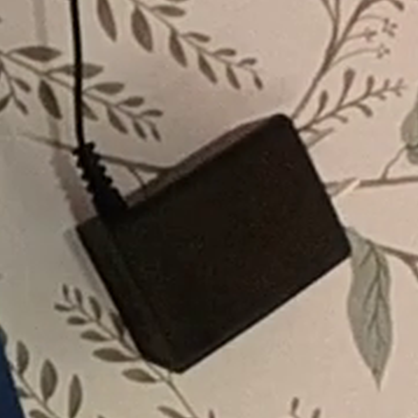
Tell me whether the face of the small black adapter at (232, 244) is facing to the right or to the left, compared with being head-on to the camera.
right
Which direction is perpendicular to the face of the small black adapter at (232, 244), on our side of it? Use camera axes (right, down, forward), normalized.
x=0.41, y=-0.02, z=-0.91
